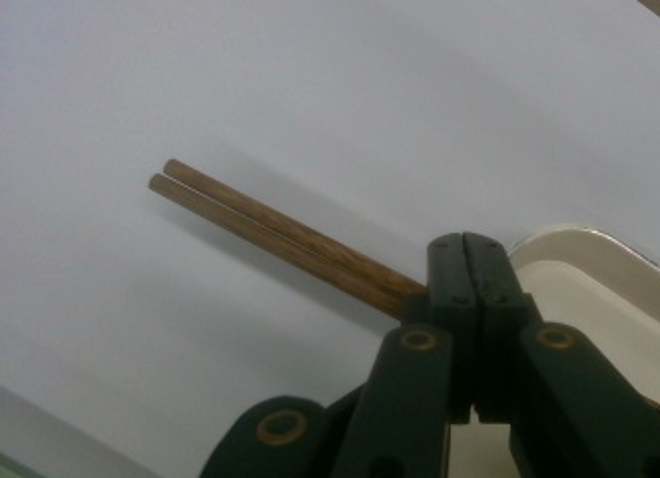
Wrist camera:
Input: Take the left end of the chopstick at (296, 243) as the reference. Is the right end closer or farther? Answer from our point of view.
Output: Closer.
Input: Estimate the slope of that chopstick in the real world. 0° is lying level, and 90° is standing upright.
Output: 4 degrees.
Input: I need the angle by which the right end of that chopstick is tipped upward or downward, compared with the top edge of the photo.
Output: 28 degrees down.
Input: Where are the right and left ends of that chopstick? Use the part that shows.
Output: (416, 305) and (156, 170)
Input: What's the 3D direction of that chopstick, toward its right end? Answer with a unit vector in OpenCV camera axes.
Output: (0.87, 0.46, -0.16)
